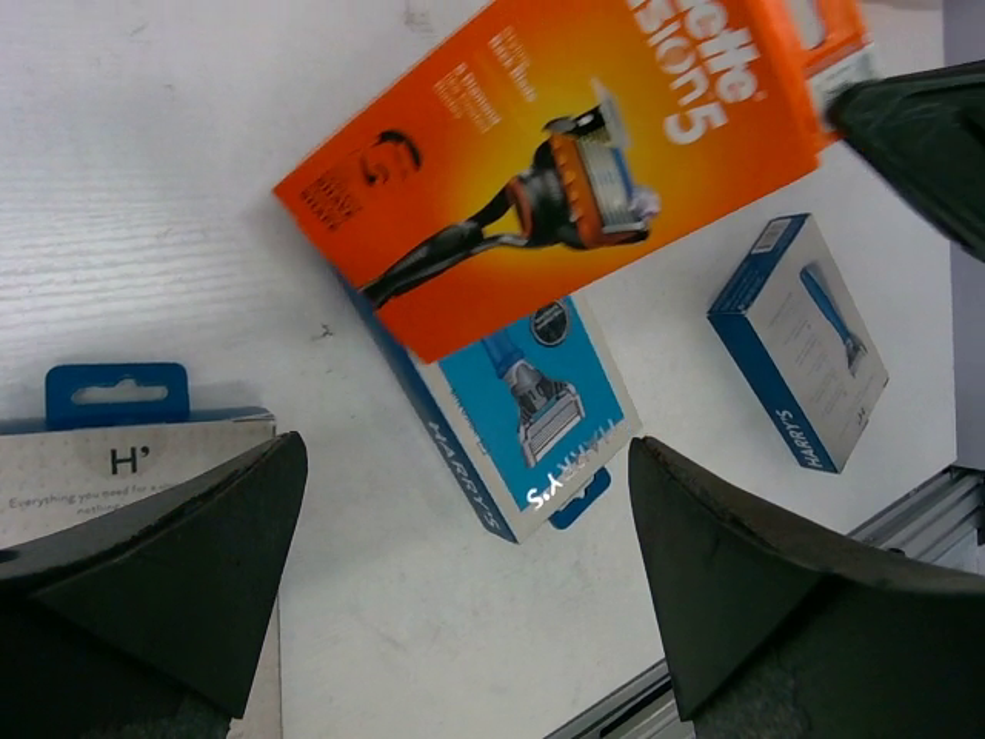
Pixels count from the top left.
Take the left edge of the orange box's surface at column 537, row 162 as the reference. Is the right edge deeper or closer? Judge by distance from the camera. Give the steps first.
Normal (right, down, forward): (-0.23, 0.59, -0.77)
Result: closer

